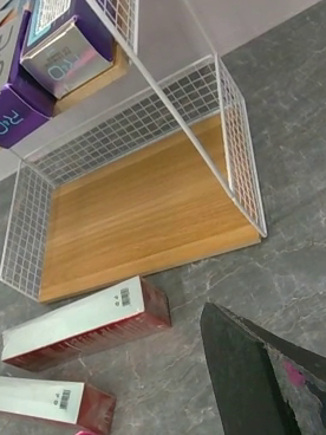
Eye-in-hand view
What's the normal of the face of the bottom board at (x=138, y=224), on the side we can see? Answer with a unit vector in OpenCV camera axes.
x=-0.49, y=-0.49, z=-0.72

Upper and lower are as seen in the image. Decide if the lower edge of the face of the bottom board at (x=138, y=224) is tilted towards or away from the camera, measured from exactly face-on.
towards the camera

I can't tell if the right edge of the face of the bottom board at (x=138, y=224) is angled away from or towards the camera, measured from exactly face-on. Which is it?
towards the camera

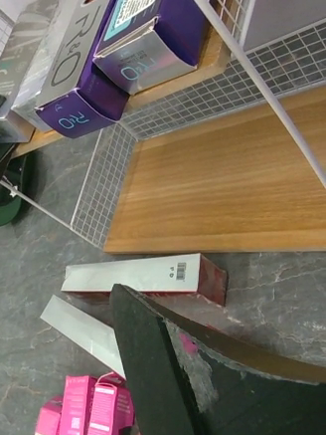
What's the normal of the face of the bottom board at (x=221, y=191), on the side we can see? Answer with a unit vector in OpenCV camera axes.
x=-0.54, y=-0.45, z=-0.71

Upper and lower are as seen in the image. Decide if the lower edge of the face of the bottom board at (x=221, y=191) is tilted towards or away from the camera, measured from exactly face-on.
towards the camera

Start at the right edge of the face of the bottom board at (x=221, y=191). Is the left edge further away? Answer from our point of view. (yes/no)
yes

